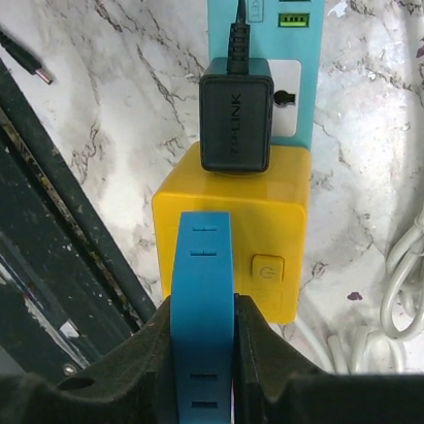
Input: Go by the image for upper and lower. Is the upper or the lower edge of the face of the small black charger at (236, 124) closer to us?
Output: the upper edge
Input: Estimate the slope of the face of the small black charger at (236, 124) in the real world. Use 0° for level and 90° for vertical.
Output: 4°
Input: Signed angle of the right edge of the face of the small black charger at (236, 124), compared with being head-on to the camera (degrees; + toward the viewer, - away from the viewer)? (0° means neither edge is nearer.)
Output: 3
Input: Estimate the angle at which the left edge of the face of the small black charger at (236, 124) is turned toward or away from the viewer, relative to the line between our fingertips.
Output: 3° away from the viewer
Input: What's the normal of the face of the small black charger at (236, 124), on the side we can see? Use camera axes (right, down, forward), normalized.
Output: (-0.10, 0.43, -0.90)
